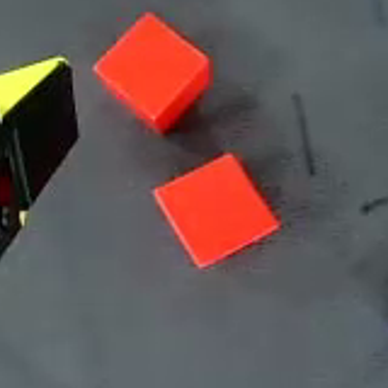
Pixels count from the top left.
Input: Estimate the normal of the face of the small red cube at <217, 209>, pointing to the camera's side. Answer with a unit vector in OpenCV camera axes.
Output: x=-0.04, y=-0.09, z=-0.99
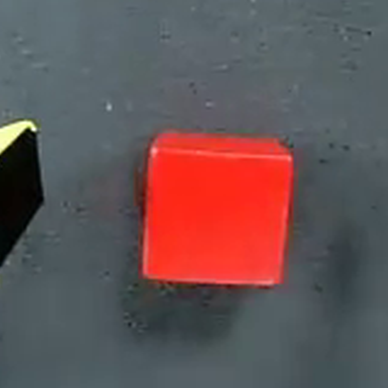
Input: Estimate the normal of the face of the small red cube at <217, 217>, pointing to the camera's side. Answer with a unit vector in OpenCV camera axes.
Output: x=0.00, y=0.21, z=-0.98
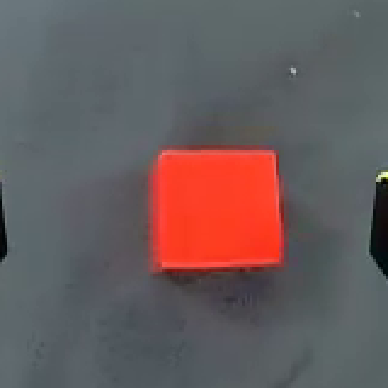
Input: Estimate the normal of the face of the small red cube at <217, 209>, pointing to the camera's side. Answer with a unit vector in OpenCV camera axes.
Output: x=0.15, y=-0.15, z=-0.98
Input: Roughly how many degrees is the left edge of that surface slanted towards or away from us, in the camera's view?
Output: 11 degrees towards
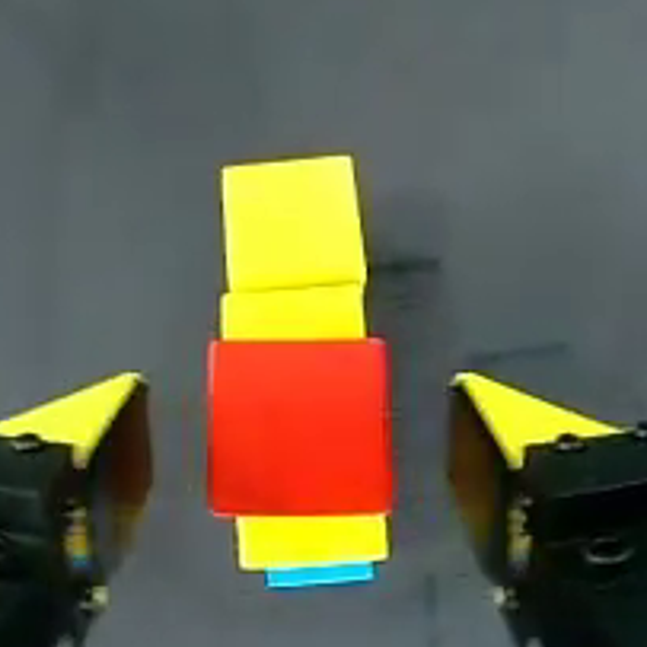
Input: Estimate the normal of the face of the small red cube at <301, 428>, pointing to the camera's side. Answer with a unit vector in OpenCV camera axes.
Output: x=-0.01, y=-0.13, z=-0.99
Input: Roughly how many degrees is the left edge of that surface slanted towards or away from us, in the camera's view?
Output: 2 degrees away
